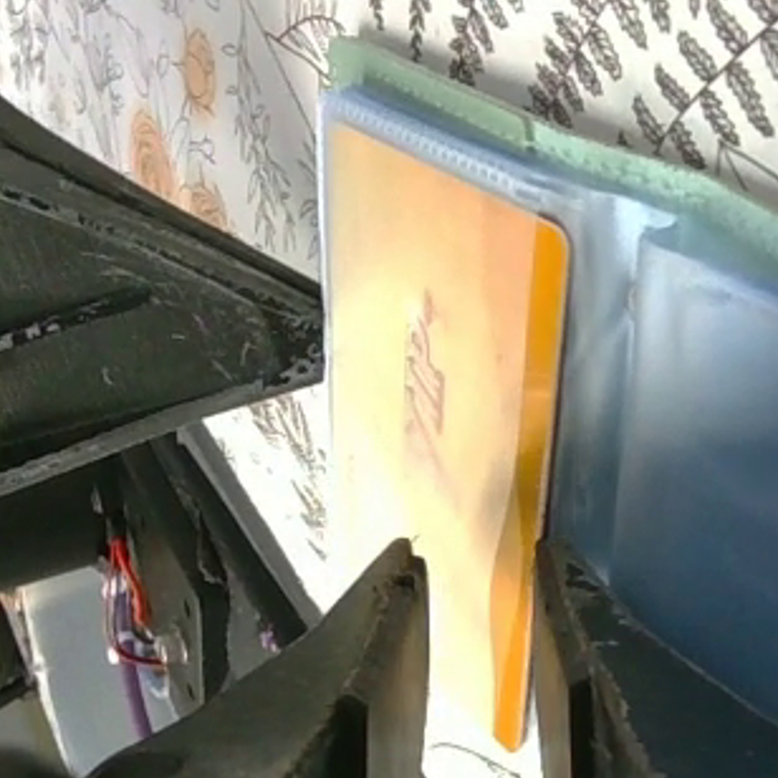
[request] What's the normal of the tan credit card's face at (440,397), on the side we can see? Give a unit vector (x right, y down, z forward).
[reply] x=-0.86, y=0.24, z=-0.44
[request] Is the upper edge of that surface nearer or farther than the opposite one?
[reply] nearer
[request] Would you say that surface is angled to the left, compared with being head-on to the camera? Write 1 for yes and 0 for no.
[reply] 1
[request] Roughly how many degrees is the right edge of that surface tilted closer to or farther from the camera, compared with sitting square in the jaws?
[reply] 55 degrees closer to the camera
